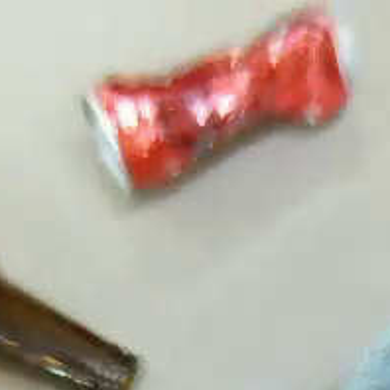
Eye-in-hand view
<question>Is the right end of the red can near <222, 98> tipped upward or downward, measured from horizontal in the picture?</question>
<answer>up</answer>
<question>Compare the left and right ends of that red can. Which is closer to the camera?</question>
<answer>left</answer>
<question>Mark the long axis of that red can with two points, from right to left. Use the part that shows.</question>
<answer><349, 52> and <99, 151></answer>
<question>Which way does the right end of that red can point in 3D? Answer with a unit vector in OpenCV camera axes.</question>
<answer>(0.86, -0.41, 0.30)</answer>
